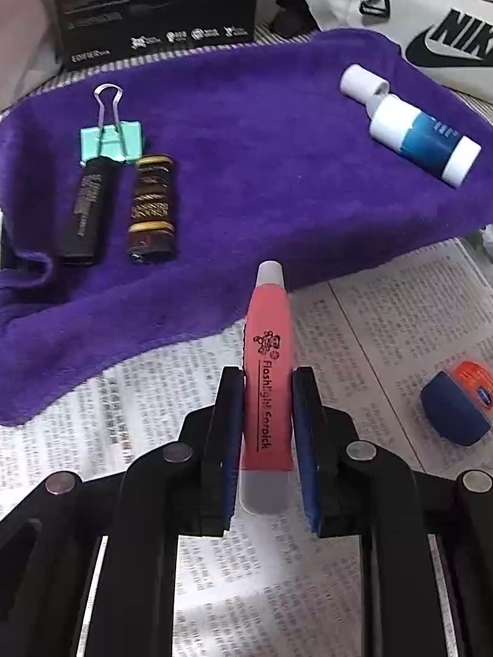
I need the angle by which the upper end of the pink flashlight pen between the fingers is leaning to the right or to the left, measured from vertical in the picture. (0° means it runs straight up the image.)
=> 2 deg to the right
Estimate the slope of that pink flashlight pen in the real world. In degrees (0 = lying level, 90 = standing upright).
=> 9 deg
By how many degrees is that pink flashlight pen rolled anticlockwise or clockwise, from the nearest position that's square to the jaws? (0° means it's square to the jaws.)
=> 3 deg clockwise
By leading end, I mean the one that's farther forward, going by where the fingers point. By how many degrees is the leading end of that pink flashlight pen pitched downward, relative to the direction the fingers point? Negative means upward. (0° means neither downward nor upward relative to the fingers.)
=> -49
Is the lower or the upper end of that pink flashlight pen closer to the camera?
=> The lower end
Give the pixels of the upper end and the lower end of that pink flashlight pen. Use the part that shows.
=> (272, 261) and (263, 514)
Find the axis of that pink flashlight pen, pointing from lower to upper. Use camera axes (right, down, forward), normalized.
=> x=0.06, y=-0.94, z=0.32
